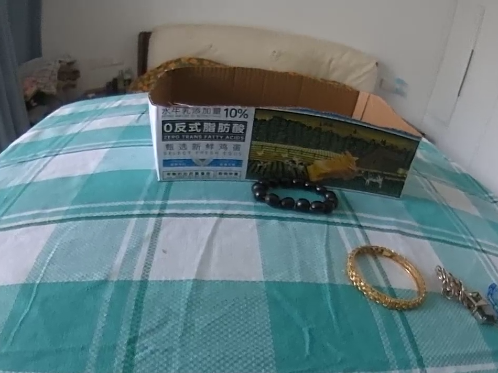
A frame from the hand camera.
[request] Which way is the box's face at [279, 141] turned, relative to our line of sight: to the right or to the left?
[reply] right
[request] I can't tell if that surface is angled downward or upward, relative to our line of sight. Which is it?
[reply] down
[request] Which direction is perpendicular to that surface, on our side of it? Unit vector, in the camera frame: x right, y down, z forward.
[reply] x=0.13, y=0.48, z=-0.86
